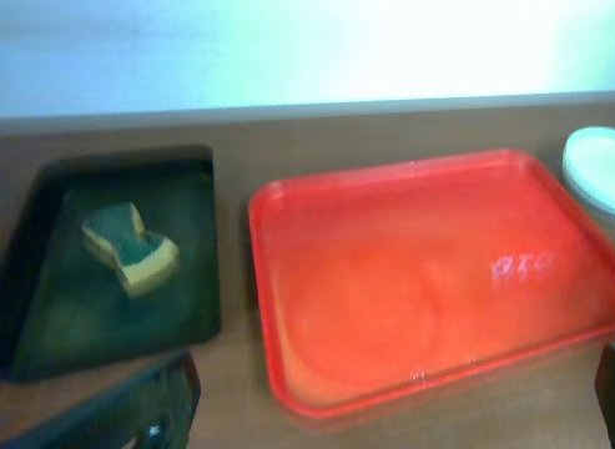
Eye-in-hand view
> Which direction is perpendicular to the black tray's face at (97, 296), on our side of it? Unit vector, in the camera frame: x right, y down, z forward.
(-0.06, -0.69, -0.72)
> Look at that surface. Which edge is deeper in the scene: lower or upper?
upper
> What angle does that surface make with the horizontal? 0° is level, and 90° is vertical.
0 deg
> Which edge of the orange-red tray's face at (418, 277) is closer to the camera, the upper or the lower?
lower
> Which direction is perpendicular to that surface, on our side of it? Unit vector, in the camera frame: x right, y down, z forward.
(-0.06, -0.68, -0.73)
